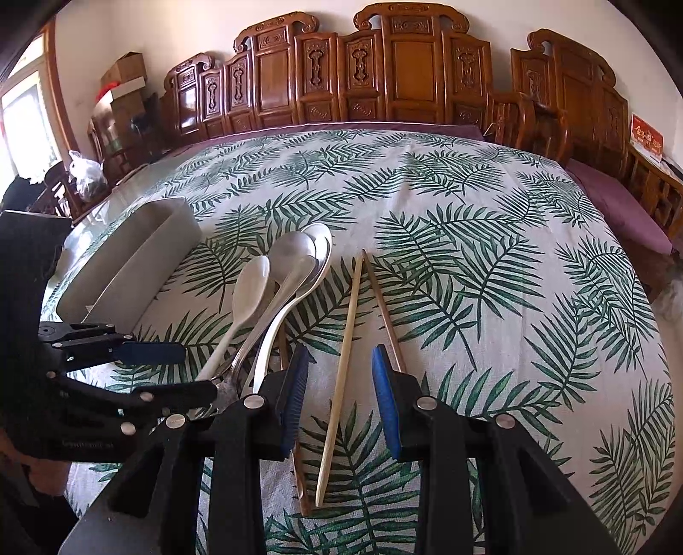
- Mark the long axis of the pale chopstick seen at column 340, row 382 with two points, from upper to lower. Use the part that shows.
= column 360, row 255 and column 318, row 506
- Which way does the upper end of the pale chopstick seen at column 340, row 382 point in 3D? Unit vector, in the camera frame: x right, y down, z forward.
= [0.15, -0.72, 0.67]
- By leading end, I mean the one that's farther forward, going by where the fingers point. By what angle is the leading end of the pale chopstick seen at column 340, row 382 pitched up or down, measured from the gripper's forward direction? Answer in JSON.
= {"direction": "up", "degrees": 35}
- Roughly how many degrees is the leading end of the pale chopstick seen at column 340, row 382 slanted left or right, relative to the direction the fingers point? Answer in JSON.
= {"direction": "right", "degrees": 11}
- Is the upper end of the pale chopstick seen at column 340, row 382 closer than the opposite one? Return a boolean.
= false
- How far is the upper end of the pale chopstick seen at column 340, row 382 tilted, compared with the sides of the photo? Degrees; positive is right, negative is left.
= 10
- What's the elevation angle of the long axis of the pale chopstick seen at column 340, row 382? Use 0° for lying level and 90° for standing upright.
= 0°
